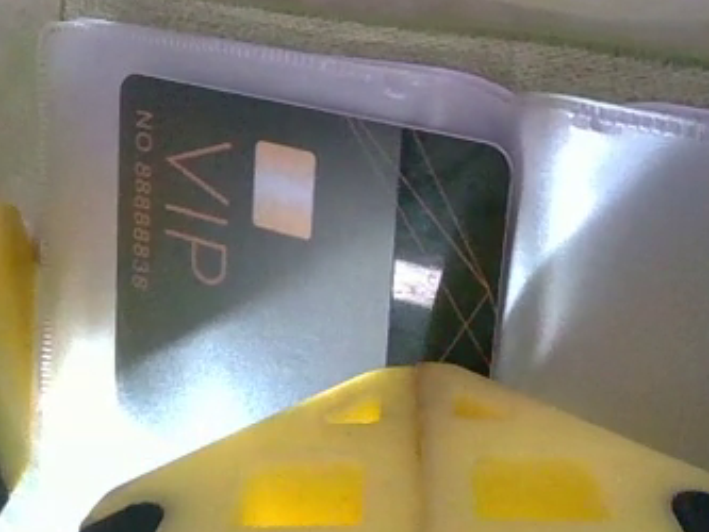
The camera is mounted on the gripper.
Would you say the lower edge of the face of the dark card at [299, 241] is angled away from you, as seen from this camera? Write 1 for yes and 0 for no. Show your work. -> Normal (right, down, forward): [-0.50, 0.30, -0.81]
Result: 1
